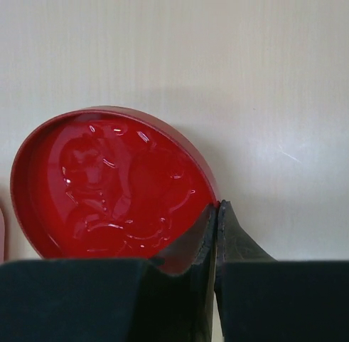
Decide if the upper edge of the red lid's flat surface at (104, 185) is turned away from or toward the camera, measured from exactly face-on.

Toward.

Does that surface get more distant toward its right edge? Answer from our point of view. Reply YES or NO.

NO

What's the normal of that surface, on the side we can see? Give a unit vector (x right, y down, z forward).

[-0.23, 0.28, -0.93]

